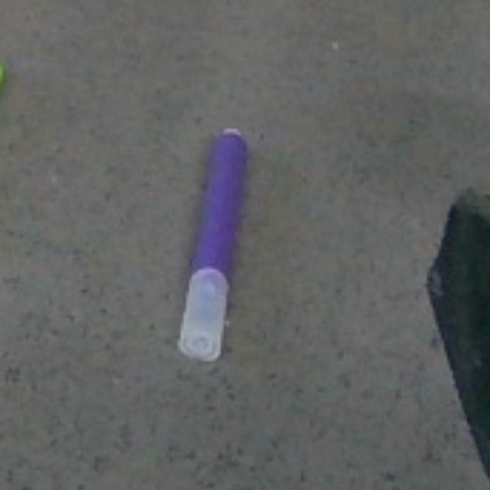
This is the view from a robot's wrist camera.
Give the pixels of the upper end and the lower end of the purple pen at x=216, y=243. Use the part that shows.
x=234, y=130 and x=197, y=359
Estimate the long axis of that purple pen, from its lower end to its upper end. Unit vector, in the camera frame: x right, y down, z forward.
(0.11, -0.66, 0.74)
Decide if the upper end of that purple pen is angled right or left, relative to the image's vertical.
Right
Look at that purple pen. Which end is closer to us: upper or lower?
The lower end
